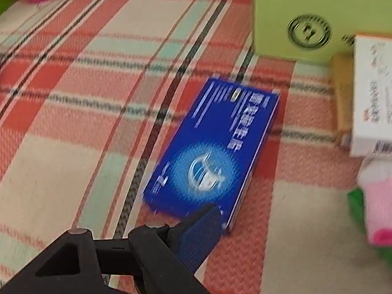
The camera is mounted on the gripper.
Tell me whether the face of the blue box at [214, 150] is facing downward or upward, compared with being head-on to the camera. up
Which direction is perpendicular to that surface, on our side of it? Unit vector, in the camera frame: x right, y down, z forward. [-0.13, -0.57, -0.81]
